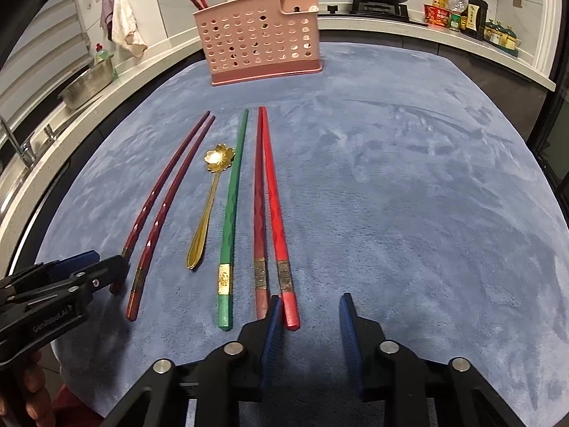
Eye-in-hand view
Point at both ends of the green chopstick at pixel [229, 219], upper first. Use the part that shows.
[246, 109] and [225, 330]

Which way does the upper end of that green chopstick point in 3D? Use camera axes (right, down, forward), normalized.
(-0.06, -0.77, 0.64)

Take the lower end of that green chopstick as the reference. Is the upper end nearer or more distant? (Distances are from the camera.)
More distant.

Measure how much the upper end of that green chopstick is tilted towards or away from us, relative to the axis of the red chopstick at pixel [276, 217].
Towards by 1 deg.

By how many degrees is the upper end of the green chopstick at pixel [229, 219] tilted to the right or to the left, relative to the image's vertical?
Right by 5 deg.

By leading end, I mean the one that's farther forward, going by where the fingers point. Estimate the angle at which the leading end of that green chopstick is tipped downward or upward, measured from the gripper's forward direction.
Up by 43 deg.

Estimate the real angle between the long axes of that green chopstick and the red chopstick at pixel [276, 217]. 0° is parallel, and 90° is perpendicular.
4 deg.

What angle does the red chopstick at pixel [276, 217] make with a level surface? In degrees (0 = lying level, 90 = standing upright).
0 deg.

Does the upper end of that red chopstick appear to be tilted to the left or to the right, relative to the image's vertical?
Left.

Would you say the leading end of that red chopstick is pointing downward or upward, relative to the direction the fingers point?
Up.

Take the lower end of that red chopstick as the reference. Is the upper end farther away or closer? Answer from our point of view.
Farther away.

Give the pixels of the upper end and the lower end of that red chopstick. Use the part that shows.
[263, 106] and [294, 329]

